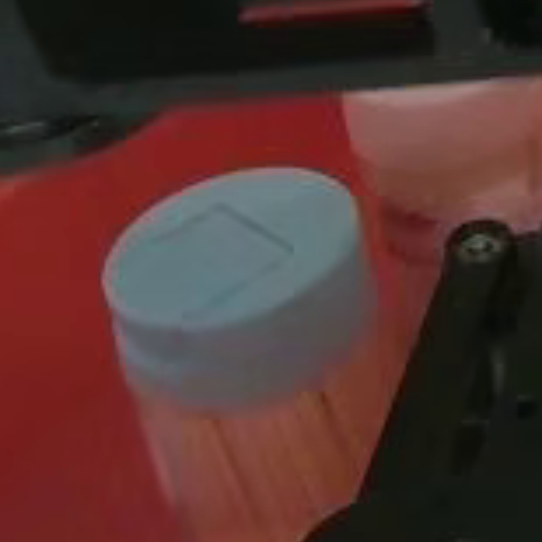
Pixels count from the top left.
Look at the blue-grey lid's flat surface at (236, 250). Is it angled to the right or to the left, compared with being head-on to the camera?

To the left

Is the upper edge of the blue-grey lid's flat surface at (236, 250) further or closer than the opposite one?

Further

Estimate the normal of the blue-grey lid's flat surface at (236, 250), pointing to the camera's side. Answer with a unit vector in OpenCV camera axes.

x=-0.23, y=-0.72, z=-0.66

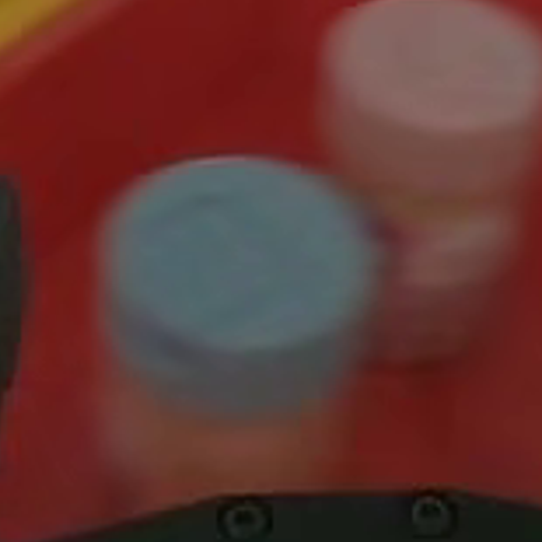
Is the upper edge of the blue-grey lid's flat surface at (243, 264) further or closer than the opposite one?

Further

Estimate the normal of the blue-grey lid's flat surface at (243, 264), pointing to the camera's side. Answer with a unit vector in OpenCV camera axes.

x=0.07, y=-0.62, z=-0.78

